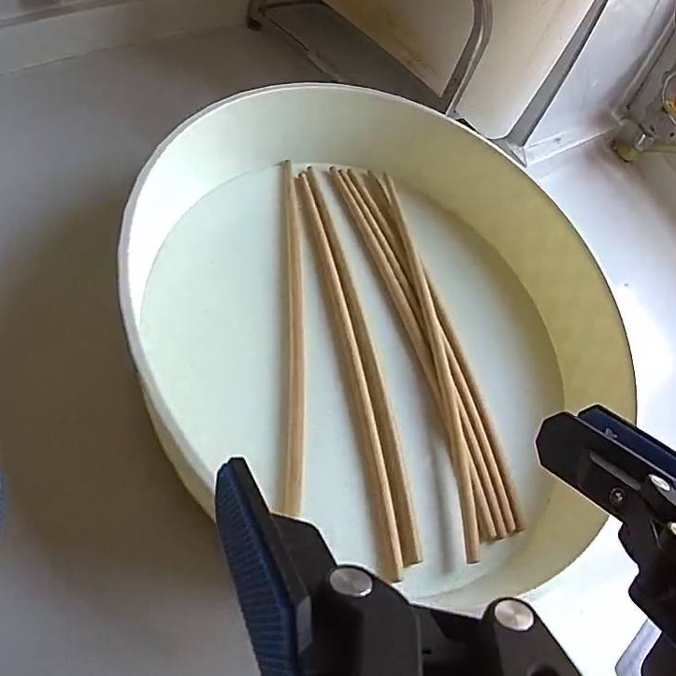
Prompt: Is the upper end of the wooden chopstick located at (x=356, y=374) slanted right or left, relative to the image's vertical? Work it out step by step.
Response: Ends: upper (x=298, y=174); lower (x=393, y=579)
Result: Left.

